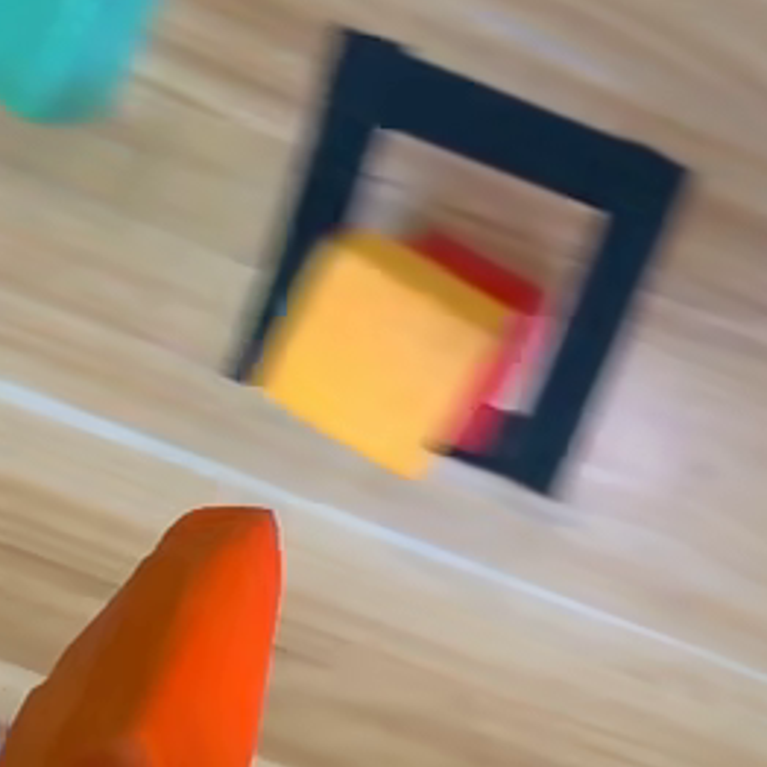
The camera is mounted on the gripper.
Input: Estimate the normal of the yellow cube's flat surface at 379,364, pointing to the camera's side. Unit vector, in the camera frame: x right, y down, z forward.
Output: (-0.18, 0.24, -0.95)
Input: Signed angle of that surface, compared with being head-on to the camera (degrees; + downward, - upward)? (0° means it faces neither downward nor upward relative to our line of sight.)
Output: 13
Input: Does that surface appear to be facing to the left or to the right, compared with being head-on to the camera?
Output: Left
